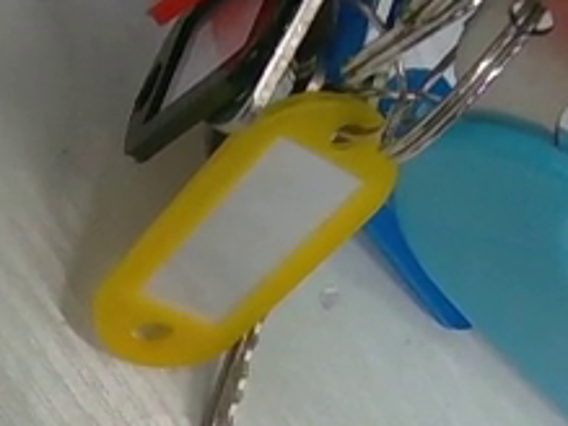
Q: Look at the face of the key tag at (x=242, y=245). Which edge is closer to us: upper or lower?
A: Upper
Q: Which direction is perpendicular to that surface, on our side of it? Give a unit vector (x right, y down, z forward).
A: [0.09, 0.69, -0.72]
